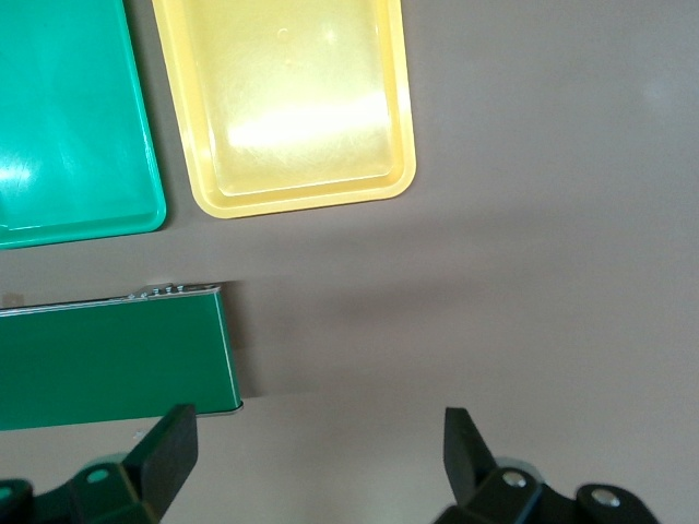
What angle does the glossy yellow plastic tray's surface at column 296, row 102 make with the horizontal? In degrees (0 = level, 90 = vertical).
0 deg
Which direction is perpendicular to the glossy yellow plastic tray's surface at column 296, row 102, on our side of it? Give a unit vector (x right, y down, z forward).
(-0.03, 0.22, -0.97)
